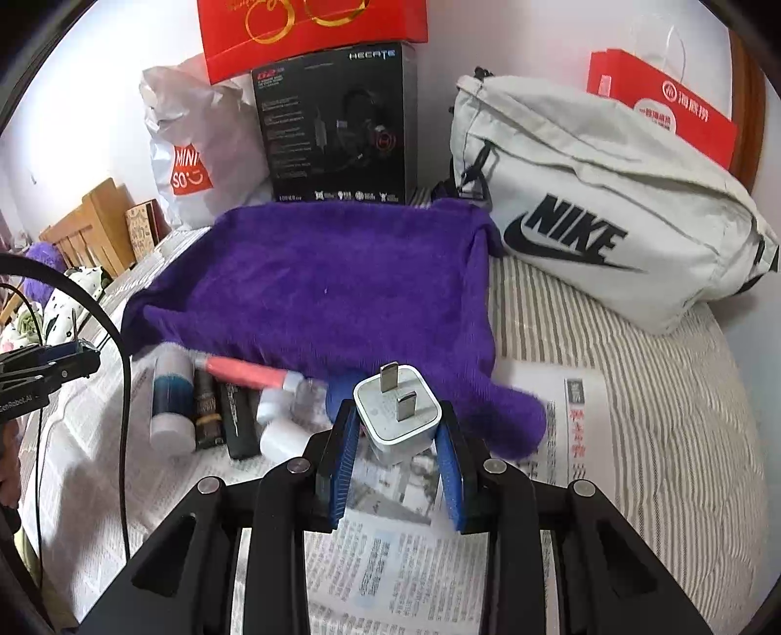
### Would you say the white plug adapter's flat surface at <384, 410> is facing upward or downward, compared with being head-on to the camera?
up

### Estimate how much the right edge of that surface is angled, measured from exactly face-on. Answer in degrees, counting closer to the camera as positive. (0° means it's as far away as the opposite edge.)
2

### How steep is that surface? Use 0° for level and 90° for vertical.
7°

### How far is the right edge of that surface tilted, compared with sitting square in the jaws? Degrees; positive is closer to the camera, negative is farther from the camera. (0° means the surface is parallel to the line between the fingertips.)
0

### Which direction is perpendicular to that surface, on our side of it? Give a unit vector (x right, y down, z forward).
(-0.01, -0.62, -0.79)

